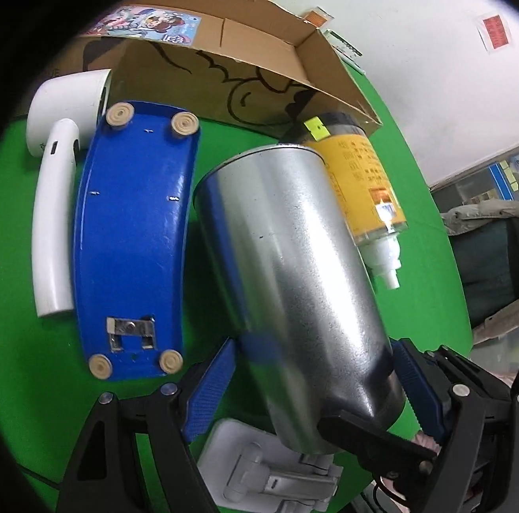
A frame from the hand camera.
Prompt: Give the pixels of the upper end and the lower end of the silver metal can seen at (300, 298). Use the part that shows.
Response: (251, 150) and (355, 444)

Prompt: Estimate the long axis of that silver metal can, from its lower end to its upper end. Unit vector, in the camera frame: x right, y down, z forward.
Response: [-0.30, -0.93, 0.19]

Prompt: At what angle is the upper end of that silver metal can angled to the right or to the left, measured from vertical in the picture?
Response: Left by 19 degrees.

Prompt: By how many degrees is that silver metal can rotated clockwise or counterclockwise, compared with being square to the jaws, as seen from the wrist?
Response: CCW by 21 degrees.

